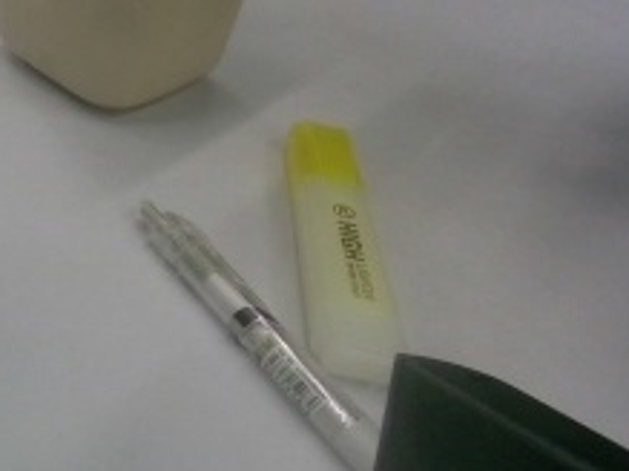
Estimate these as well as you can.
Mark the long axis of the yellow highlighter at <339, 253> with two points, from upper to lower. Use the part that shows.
<311, 119> and <366, 386>
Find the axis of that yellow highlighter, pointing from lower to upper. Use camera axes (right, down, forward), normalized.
(-0.12, -0.64, 0.76)
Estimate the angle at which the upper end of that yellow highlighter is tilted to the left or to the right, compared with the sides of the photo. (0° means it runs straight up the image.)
12° left
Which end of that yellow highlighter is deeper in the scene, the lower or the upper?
upper
